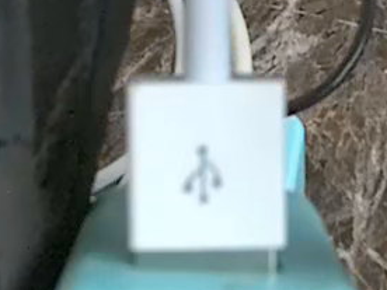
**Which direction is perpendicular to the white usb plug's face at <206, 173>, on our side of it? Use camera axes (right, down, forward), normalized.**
[0.05, 0.11, -0.99]

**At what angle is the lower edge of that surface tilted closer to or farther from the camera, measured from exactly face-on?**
Farther by 8°

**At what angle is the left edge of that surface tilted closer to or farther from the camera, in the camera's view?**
Closer by 3°

